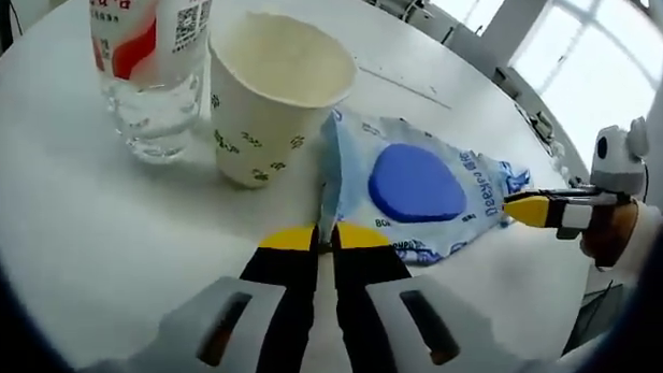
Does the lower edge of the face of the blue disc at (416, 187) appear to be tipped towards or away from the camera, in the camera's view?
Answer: towards
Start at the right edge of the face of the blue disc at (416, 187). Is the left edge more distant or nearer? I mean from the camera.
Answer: nearer
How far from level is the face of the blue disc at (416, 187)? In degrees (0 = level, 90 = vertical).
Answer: 3°
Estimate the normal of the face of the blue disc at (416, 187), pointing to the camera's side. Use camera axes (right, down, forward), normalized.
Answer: [0.41, -0.42, -0.81]
